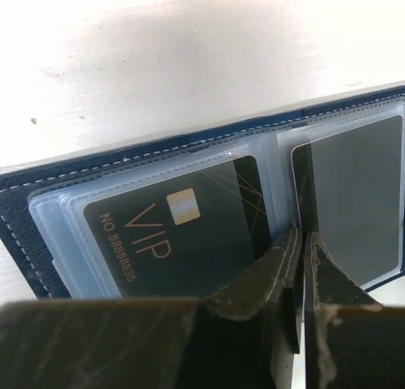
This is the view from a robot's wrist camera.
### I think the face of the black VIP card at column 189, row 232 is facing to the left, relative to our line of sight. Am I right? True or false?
False.

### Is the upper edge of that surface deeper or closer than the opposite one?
Closer.

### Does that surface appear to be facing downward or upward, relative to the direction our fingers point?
Upward.

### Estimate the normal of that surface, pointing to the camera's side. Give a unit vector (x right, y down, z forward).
[0.19, 0.36, -0.91]

